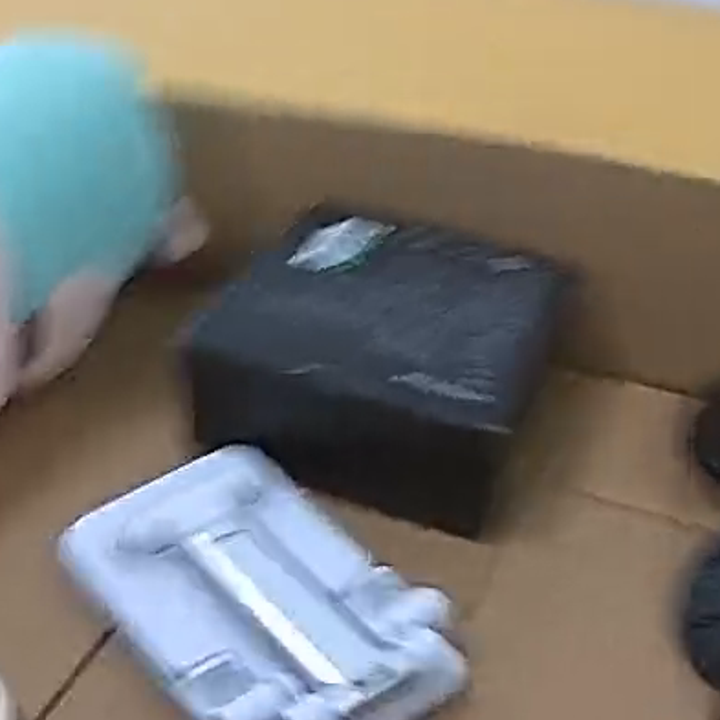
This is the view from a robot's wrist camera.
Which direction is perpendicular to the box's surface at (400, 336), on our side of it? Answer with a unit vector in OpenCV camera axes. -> [0.03, -0.80, -0.60]
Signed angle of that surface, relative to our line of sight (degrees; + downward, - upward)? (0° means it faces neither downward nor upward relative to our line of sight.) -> -55
